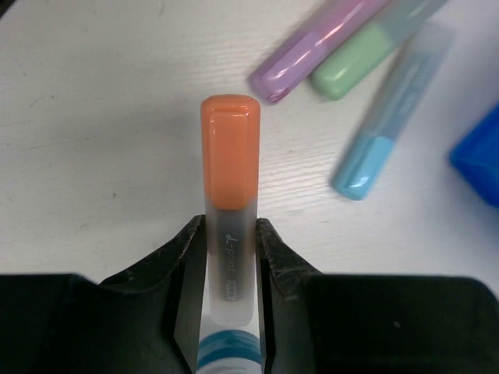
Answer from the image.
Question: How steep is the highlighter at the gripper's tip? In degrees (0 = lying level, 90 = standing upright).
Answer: 10°.

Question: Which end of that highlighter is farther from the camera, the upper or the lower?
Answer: Lower.

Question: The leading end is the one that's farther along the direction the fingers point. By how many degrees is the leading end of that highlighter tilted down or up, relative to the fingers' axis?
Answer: Up by 65°.

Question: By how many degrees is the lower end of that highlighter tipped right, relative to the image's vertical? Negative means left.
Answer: 1

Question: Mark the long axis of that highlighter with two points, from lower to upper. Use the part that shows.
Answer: (231, 326) and (228, 95)

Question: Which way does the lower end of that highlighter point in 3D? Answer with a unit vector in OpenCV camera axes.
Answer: [-0.01, 0.90, 0.43]

